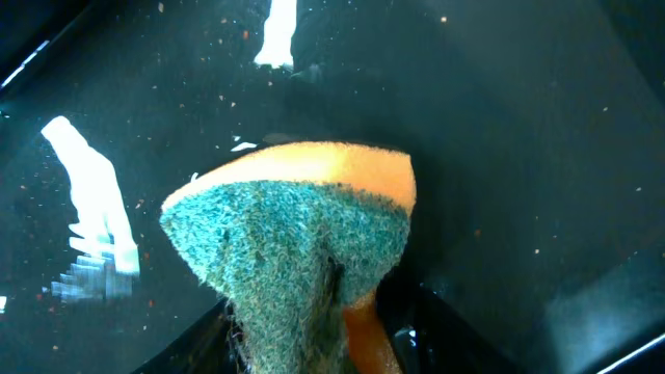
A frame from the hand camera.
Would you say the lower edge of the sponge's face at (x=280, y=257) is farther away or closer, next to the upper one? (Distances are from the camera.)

farther away

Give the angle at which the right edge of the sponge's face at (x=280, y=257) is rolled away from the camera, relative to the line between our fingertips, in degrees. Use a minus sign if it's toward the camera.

-2

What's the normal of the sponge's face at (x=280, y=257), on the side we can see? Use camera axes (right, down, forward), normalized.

[-0.03, 0.17, -0.99]

